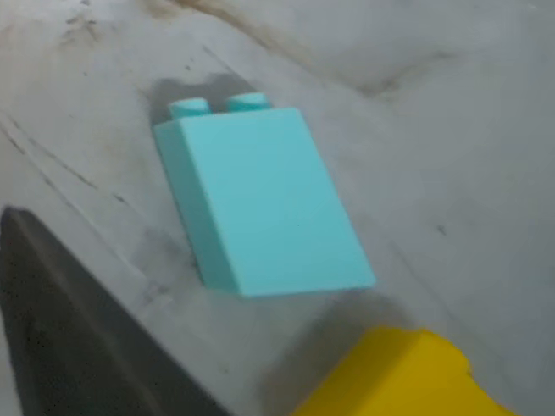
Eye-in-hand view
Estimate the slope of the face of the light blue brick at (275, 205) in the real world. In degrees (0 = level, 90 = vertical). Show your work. Normal (right, down, forward): x=0.54, y=-0.12, z=-0.84
Up: x=0.54, y=-0.12, z=-0.83
Result: 1 deg.
